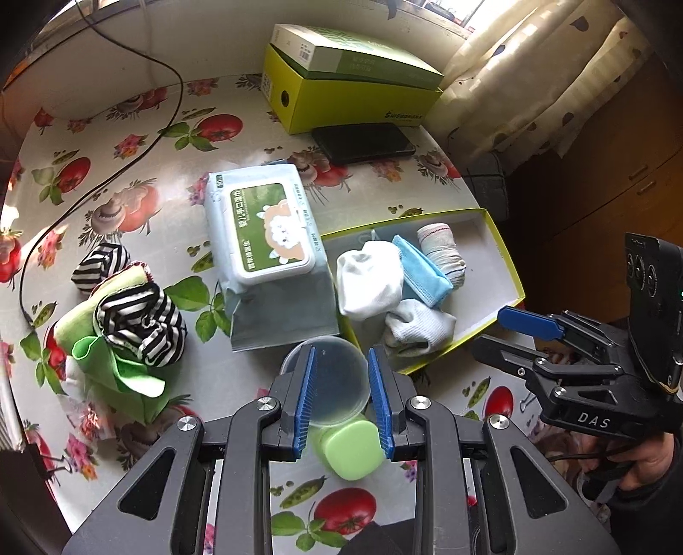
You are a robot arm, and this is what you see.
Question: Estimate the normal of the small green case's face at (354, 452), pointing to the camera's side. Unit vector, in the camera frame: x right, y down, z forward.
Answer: x=0.29, y=-0.35, z=-0.89

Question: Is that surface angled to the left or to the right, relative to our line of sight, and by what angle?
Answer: 21° right

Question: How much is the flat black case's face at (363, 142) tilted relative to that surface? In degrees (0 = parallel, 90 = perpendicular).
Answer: 1°

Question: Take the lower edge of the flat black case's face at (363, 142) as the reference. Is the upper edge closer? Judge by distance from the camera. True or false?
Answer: false

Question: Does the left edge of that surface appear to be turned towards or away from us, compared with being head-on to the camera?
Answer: towards

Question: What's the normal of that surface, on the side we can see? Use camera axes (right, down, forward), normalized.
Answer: x=0.30, y=-0.32, z=-0.90

